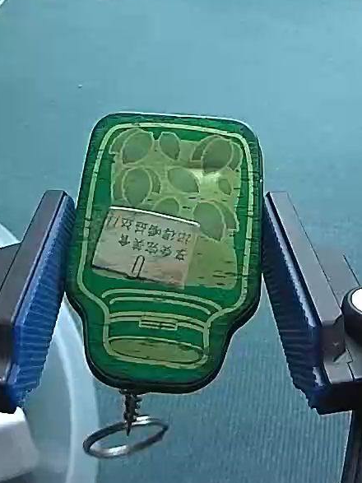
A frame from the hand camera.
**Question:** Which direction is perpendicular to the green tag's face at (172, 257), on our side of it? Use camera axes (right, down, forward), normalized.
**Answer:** (0.02, -0.28, -0.96)

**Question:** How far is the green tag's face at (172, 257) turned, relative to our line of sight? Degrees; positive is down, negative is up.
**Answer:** -14

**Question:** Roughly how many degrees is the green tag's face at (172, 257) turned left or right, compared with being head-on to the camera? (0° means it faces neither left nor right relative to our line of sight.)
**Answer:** 0°

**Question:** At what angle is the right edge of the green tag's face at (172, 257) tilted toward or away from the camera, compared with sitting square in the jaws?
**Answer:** toward the camera by 2°

